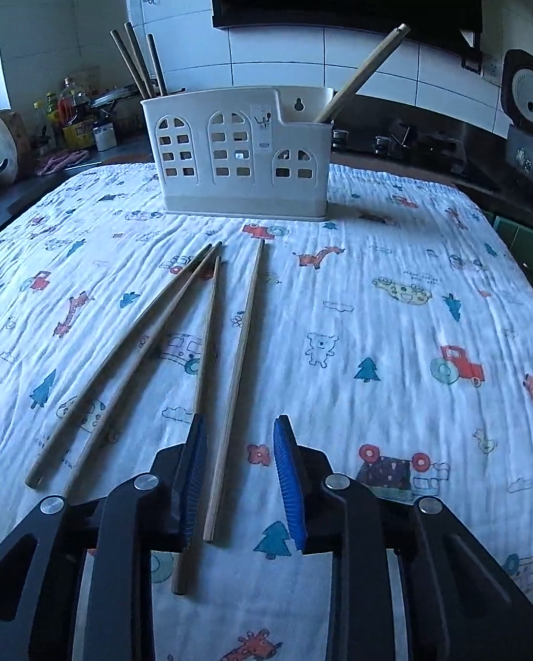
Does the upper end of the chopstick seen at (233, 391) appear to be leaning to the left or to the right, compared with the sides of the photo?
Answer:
to the right
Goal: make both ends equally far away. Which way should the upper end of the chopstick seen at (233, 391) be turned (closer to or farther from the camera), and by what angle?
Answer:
turn it closer to the camera by 40 degrees
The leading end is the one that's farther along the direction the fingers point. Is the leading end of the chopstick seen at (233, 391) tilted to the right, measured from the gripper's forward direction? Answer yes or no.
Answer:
yes
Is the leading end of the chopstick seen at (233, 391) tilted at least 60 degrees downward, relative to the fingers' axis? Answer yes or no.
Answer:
no
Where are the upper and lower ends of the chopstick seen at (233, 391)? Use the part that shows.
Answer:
(261, 239) and (205, 541)
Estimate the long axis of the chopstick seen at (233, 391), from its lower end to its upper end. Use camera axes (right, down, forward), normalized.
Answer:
(0.09, -0.74, 0.67)
